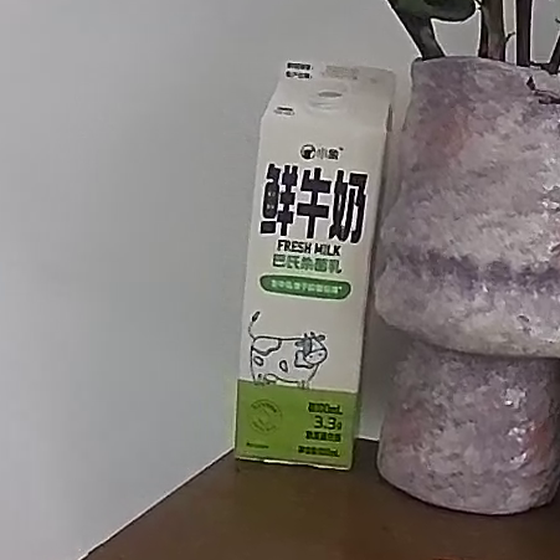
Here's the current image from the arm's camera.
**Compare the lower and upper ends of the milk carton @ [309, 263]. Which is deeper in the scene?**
lower

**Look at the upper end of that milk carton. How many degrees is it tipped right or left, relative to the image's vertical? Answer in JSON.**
{"direction": "right", "degrees": 7}

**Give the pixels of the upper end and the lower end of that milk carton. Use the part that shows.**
[338, 64] and [289, 463]

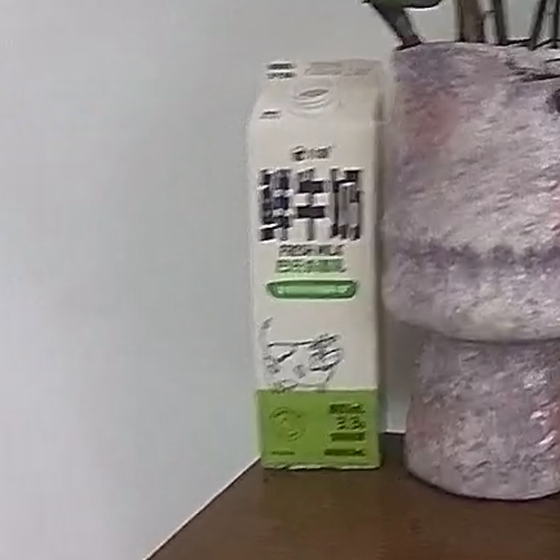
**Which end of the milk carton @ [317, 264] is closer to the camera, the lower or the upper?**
upper

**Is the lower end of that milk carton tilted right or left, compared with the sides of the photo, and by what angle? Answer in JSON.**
{"direction": "right", "degrees": 1}

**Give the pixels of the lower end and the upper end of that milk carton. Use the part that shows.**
[325, 468] and [318, 61]

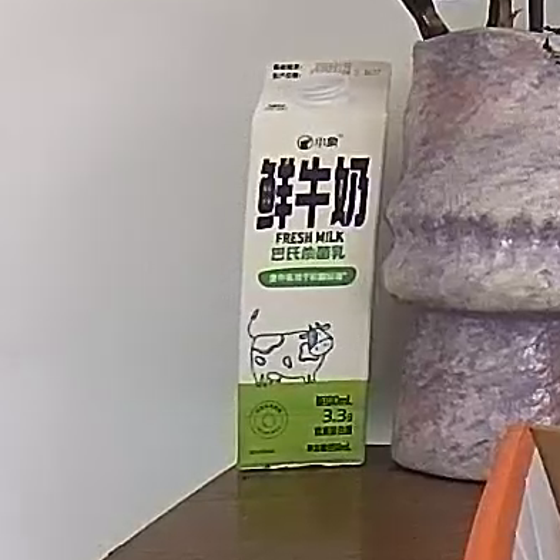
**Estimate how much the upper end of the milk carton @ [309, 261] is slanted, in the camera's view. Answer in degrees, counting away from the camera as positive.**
-1

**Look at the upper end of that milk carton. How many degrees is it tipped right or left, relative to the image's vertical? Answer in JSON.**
{"direction": "right", "degrees": 3}

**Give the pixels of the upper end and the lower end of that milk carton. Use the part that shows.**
[323, 61] and [305, 465]

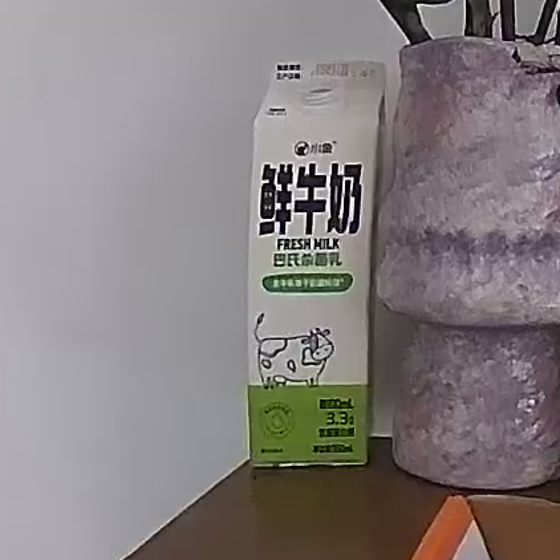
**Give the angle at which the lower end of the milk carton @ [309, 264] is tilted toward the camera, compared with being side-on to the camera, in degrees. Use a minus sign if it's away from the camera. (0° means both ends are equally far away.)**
-6

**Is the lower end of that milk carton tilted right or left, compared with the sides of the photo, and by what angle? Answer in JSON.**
{"direction": "none", "degrees": 0}

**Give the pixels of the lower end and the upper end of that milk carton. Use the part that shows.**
[314, 468] and [317, 61]

